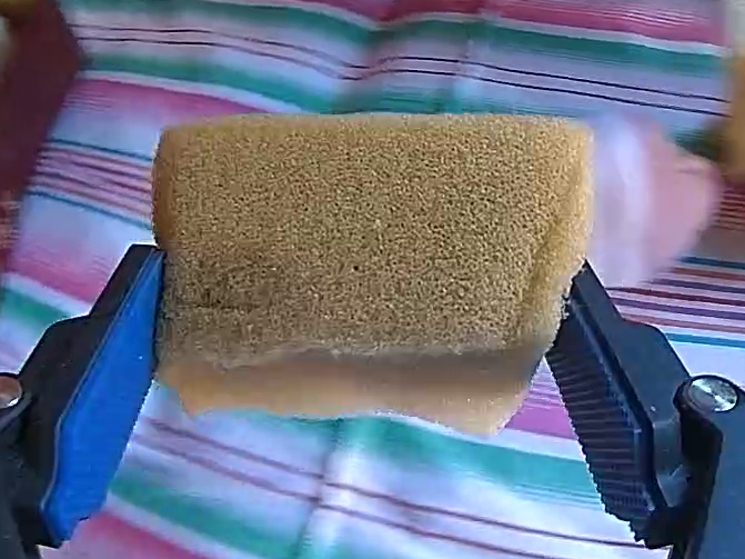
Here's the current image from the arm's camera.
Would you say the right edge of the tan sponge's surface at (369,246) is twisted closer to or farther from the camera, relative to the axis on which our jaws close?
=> Closer to the camera.
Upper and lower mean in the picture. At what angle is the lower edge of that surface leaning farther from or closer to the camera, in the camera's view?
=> Closer to the camera by 18 degrees.
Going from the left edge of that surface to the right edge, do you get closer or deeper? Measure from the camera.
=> Closer.
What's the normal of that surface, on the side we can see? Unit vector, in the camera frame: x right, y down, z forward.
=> x=-0.18, y=-0.26, z=-0.95
